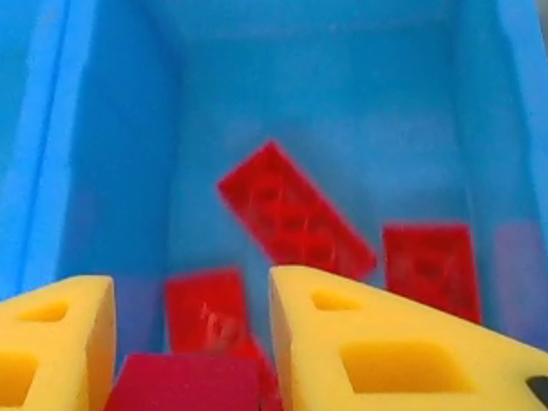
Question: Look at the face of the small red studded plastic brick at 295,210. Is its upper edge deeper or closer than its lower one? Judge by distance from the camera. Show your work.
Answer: Normal (right, down, forward): x=-0.29, y=-0.20, z=-0.94
Result: deeper

